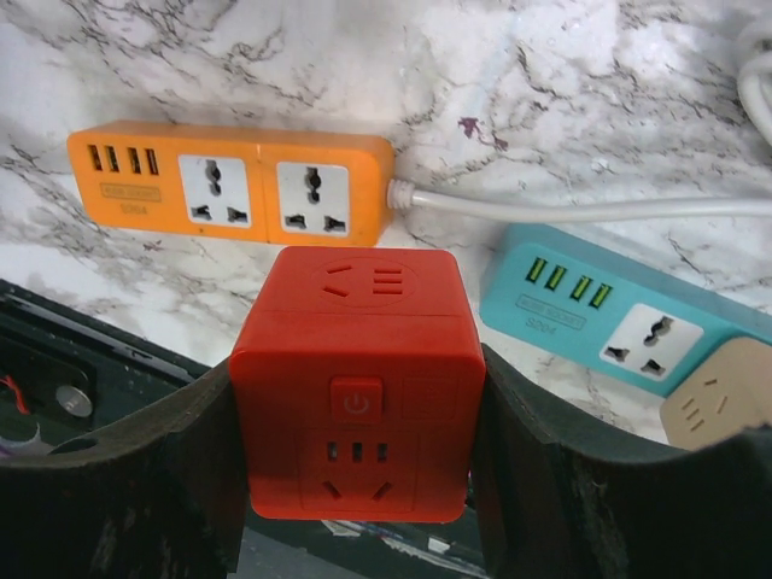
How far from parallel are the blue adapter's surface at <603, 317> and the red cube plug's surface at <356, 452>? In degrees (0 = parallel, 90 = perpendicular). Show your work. Normal (right, down, forward): (-0.21, 0.46, -0.87)
Other normal: (-0.01, 0.40, -0.92)
Result: 12 degrees.
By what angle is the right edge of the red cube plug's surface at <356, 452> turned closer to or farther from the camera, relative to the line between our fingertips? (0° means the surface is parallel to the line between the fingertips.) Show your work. Normal (right, down, forward): (-0.01, 0.40, -0.92)
Line between the fingertips: (1.00, -0.02, -0.02)
Result: 0 degrees.
